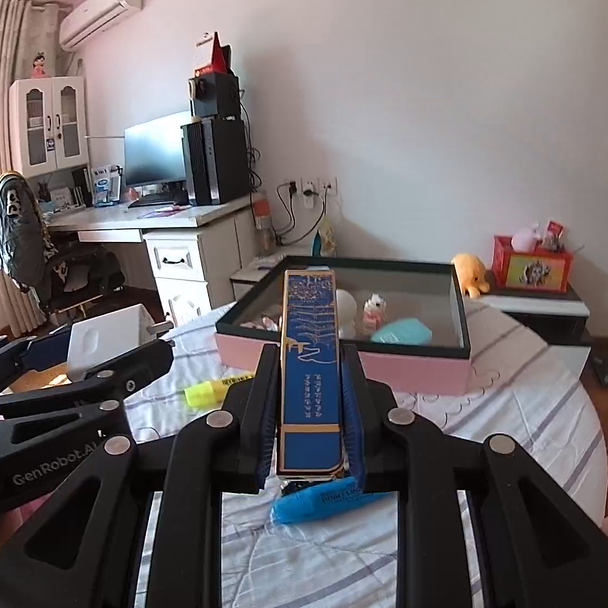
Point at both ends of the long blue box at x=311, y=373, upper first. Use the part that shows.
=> x=311, y=268 and x=312, y=476
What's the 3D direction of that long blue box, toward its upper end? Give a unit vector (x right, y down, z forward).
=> [0.01, -0.75, 0.67]
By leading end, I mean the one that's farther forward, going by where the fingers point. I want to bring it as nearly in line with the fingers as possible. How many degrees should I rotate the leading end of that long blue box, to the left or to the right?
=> 0 degrees.
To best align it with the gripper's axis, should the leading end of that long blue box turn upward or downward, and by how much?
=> Turn it 28 degrees down.
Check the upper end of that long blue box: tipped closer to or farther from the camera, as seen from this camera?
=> Farther.
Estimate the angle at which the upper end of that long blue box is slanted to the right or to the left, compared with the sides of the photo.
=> 0 degrees.
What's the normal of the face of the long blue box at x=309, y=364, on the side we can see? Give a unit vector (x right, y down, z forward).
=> [-0.03, -0.67, -0.75]
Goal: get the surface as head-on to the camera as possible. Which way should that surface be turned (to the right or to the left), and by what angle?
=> Turn it 1 degree right.
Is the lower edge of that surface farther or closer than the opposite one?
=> Closer.
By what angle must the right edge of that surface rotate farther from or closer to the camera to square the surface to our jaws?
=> Turn it 2 degrees farther from the camera.
